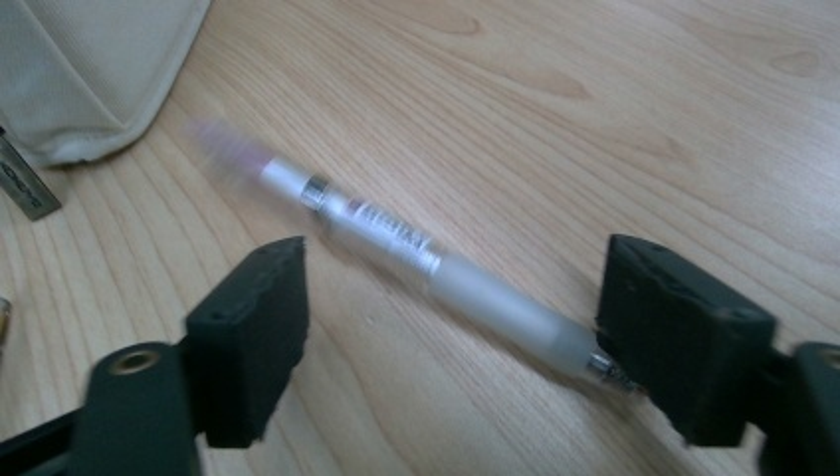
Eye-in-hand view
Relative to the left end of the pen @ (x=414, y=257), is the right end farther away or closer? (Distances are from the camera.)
Closer

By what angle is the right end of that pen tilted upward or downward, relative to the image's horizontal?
Down by 31 degrees

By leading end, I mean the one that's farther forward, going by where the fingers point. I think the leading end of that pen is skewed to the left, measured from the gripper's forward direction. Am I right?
Yes

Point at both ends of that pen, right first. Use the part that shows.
(x=636, y=390) and (x=196, y=126)

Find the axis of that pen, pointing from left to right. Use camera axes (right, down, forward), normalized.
(0.80, 0.46, -0.38)

